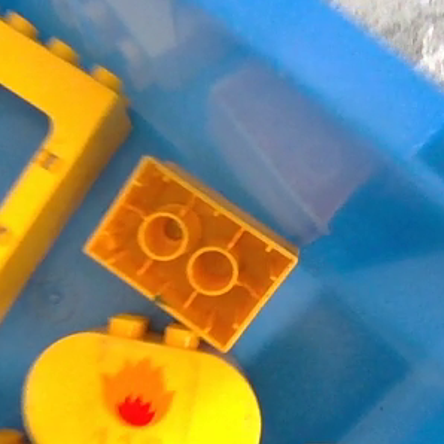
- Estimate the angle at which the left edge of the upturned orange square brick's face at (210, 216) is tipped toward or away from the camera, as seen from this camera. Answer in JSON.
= {"direction": "away", "degrees": 1}
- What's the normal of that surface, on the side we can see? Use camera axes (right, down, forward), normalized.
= [-0.01, 0.03, -1.00]
